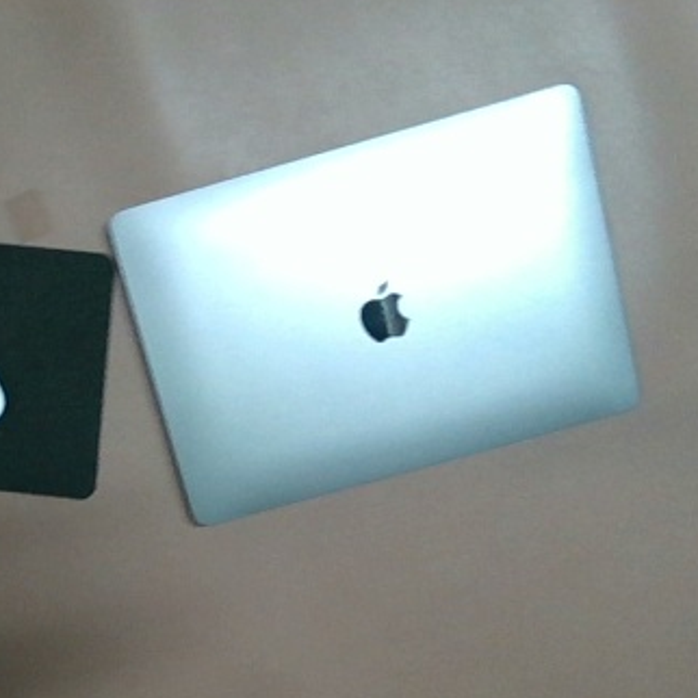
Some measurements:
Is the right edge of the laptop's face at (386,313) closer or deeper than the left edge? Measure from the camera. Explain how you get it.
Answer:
Normal (right, down, forward): [0.21, 0.04, -0.98]
Result: deeper
